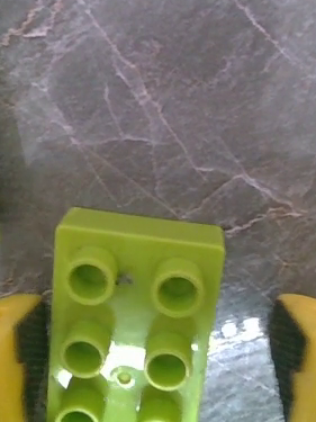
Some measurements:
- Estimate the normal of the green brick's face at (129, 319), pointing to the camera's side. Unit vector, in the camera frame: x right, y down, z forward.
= x=-0.07, y=0.38, z=-0.92
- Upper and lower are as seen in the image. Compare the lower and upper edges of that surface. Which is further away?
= Lower
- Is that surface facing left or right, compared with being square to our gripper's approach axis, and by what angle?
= Left by 4 degrees
